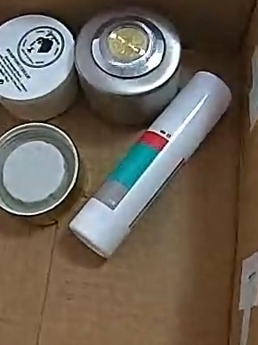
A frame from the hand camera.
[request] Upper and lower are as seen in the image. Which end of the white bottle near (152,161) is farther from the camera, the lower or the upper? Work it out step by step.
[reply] Ends: lower (85,243); upper (218,78)
Axis, upper to lower (right, down, forward): (-0.62, 0.76, -0.19)
Result: the upper end
